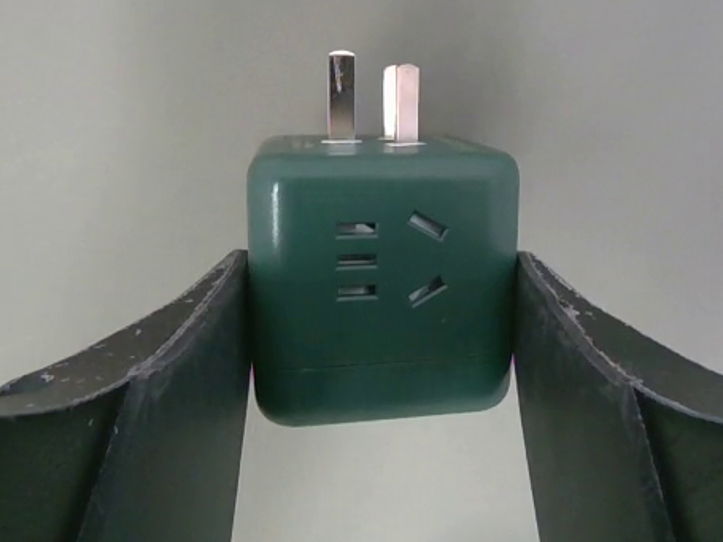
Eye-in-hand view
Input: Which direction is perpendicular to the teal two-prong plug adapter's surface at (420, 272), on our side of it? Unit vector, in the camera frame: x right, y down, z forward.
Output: (0.09, 0.26, -0.96)
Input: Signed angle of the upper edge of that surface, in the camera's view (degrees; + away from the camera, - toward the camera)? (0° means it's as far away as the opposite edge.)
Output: -15
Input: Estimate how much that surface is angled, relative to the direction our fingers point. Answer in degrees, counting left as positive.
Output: -11
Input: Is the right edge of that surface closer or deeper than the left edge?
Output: Deeper.
